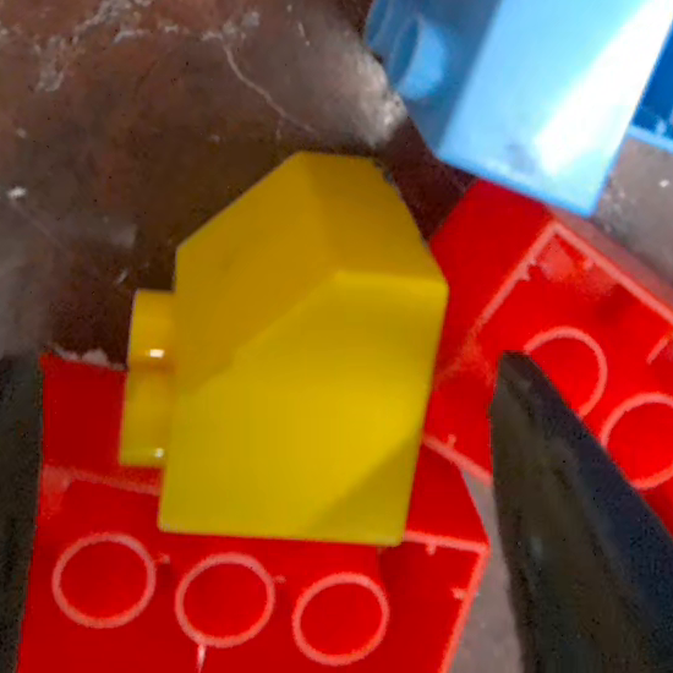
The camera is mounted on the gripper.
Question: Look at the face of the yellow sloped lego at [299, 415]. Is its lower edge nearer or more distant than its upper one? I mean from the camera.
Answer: More distant

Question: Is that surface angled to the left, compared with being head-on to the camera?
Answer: No

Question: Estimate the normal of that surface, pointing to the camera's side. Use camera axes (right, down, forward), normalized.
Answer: x=0.17, y=0.56, z=-0.81

